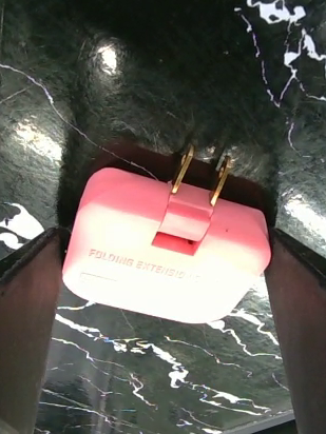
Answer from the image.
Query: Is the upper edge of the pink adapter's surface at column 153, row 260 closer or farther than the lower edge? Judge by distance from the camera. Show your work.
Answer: Normal (right, down, forward): x=-0.02, y=0.67, z=-0.74
Result: closer
